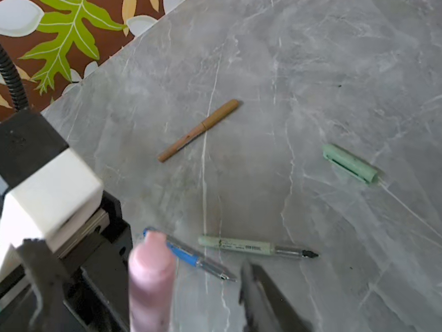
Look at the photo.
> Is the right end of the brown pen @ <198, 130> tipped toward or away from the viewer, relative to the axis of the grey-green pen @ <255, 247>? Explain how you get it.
Ends: right <238, 100>; left <158, 160>
Axis, left to right (right, down, forward): x=0.81, y=-0.58, z=0.06
Other ends: right <318, 255>; left <198, 240>
Other axis, left to right: x=0.95, y=-0.01, z=-0.31
Result: Away
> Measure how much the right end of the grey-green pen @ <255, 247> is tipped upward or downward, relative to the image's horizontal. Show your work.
Ends: right <318, 255>; left <198, 240>
Result: Down by 7°
